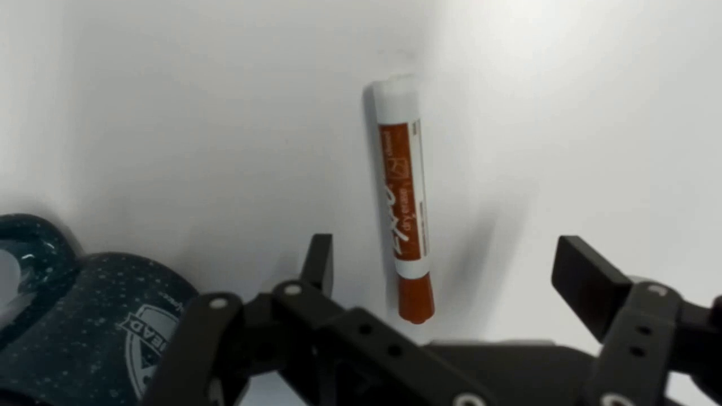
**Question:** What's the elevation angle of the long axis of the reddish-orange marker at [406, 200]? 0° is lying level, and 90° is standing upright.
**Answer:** 2 degrees.

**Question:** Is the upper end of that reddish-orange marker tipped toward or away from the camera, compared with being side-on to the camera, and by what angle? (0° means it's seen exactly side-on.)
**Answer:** Toward by 21 degrees.

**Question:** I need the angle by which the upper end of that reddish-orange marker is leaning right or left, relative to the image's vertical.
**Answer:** Left by 6 degrees.

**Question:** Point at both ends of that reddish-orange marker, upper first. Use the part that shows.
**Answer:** [394, 76] and [418, 323]

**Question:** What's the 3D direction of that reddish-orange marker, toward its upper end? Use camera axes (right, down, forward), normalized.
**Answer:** (-0.13, -0.94, -0.33)

